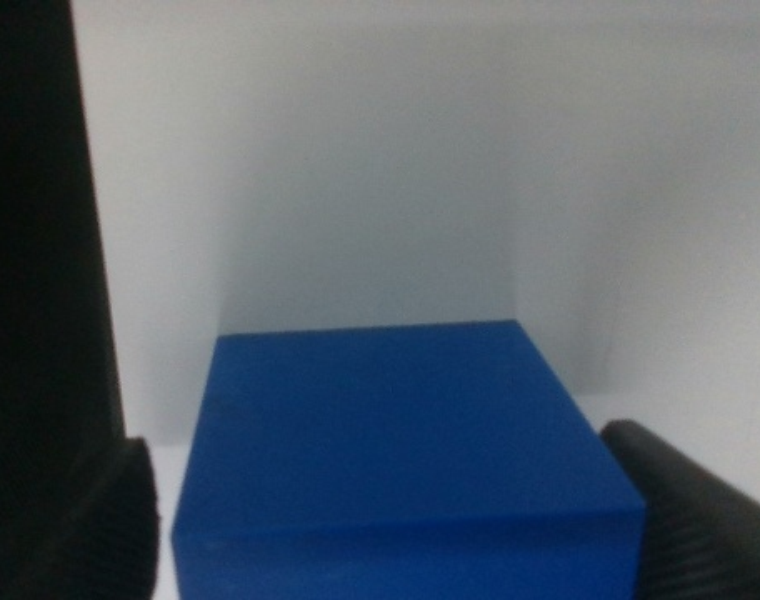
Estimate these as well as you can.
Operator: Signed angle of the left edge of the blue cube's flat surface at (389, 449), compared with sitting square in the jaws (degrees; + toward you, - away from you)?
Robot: 2
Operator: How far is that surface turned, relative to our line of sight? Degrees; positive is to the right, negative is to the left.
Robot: 2
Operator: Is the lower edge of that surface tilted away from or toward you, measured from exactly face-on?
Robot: toward
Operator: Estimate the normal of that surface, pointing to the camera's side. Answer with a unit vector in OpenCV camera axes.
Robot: [0.01, -0.94, -0.35]
